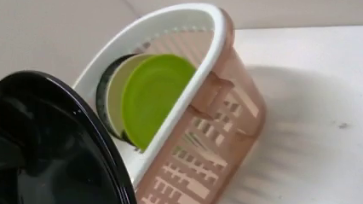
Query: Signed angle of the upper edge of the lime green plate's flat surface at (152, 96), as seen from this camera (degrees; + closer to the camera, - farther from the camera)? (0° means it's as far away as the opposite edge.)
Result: 3
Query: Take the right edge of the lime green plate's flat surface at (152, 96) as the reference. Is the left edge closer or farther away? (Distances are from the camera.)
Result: closer
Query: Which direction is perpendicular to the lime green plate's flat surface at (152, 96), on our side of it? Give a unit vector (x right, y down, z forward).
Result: x=0.56, y=0.07, z=-0.83
